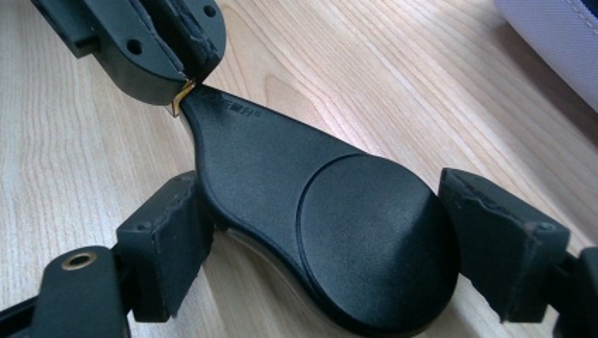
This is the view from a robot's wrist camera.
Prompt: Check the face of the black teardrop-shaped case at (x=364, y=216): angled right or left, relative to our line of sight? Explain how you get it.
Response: Normal (right, down, forward): [0.17, -0.44, -0.88]
Result: right

